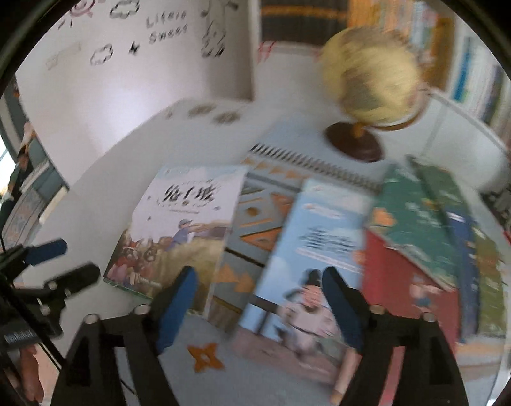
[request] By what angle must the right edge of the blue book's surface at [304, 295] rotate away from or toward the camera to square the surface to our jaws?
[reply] turn it 1° away from the camera
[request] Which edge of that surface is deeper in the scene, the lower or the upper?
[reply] upper
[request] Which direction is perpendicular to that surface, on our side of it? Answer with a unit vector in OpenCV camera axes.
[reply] (-0.02, -0.63, -0.77)
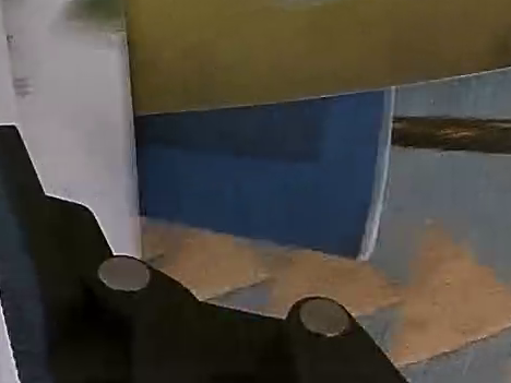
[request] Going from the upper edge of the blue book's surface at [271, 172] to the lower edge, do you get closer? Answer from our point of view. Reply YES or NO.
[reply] NO
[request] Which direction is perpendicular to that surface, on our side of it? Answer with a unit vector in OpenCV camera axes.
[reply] (-0.39, 0.19, -0.90)
